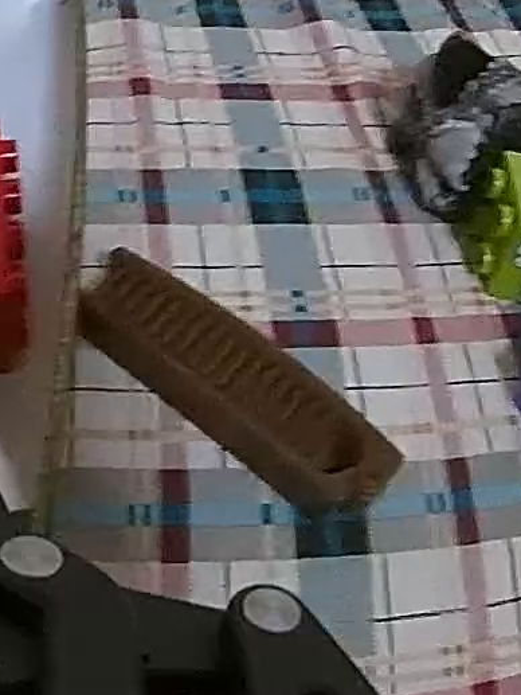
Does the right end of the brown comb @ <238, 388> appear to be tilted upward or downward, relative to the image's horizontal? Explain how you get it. Ends: right <379, 497>; left <92, 280>
Result: Down
